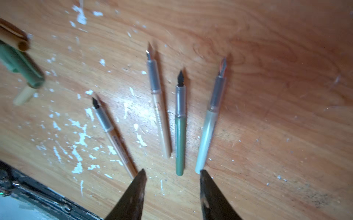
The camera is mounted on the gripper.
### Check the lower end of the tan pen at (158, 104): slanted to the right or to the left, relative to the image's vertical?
To the right.

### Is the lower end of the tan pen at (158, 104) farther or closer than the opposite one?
Farther.

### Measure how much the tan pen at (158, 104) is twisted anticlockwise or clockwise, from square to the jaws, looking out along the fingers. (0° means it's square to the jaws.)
Anticlockwise by 8 degrees.

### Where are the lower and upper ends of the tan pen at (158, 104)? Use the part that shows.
(167, 157) and (149, 50)

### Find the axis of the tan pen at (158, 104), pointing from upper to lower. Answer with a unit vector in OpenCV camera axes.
[0.12, 0.93, 0.35]

